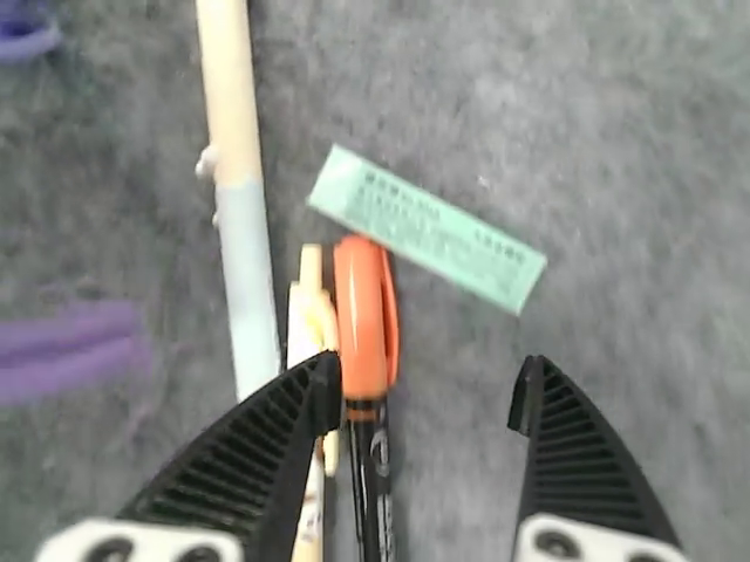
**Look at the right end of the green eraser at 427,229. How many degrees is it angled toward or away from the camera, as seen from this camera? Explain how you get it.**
Ends: right 535,285; left 320,173
Axis, left to right (right, down, forward): [0.89, 0.46, 0.03]
Result: 5° away from the camera

